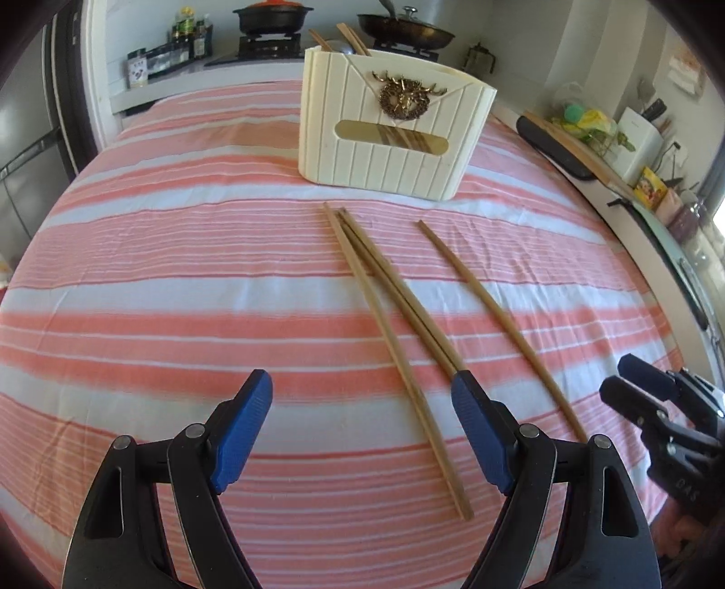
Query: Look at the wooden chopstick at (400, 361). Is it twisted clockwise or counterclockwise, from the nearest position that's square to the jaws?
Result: Counterclockwise.
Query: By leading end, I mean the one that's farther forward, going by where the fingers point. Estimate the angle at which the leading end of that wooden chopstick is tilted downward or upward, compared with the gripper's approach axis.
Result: 44 deg upward.
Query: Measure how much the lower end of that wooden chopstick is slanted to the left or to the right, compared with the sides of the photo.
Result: 25 deg to the right.
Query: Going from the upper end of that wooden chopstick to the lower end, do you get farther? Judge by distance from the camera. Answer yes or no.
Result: No.
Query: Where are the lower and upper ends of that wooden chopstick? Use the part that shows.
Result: (470, 519) and (326, 202)
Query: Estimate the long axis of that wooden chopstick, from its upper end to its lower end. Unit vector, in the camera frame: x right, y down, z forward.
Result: x=0.36, y=0.80, z=-0.49
